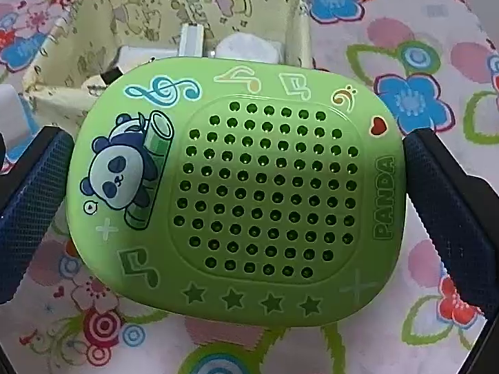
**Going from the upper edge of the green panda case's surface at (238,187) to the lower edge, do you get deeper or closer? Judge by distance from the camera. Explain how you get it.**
Normal (right, down, forward): x=0.03, y=-0.18, z=-0.98
Result: Closer

